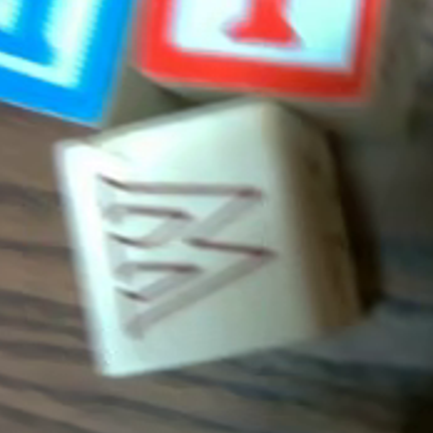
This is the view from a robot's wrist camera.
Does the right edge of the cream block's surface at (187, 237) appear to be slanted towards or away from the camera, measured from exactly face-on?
towards the camera
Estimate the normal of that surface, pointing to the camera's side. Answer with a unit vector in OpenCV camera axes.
[-0.36, -0.04, -0.93]
